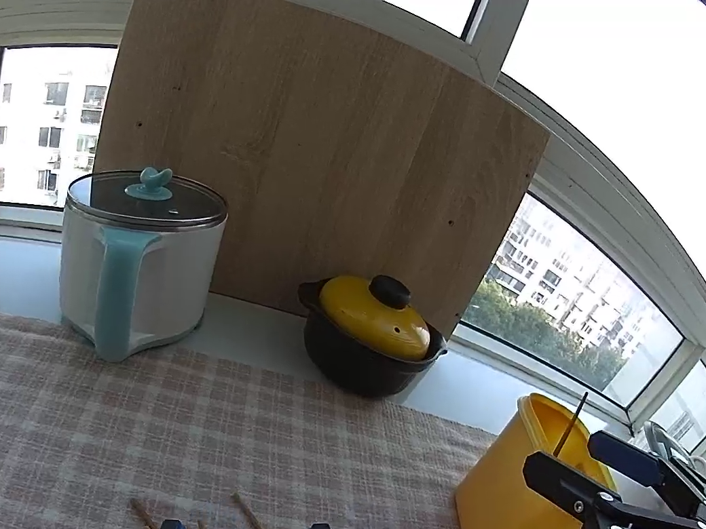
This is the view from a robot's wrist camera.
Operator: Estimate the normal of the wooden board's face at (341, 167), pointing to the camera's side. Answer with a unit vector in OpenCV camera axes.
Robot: x=0.19, y=0.35, z=-0.92
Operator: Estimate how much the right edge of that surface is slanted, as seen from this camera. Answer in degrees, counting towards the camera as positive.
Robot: -10
